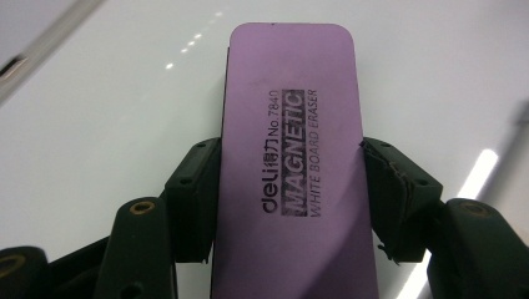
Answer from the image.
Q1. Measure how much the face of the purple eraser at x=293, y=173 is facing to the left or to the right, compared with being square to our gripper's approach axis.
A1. 1 deg left

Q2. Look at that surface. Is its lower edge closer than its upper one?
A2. yes

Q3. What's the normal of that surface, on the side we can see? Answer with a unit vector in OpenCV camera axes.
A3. [-0.01, -0.30, -0.95]

